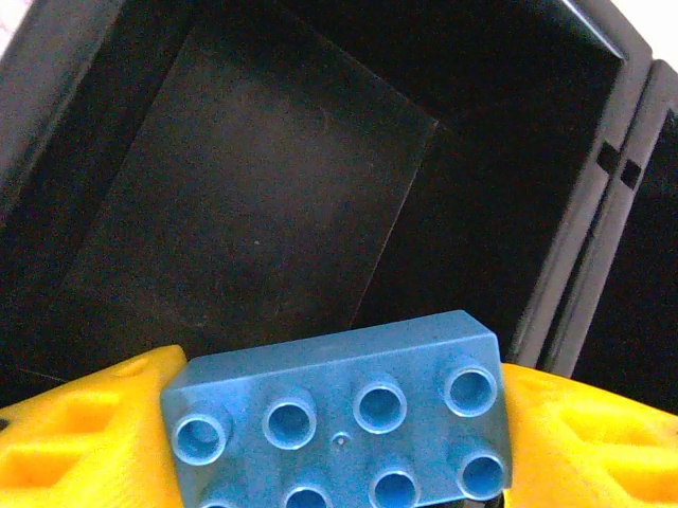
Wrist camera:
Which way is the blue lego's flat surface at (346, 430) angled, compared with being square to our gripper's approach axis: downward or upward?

Up.

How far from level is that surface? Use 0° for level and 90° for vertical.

24 deg.

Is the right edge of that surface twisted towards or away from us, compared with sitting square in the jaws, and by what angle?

Away by 2 deg.

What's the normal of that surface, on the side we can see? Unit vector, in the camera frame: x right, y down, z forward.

[0.03, -0.03, -1.00]

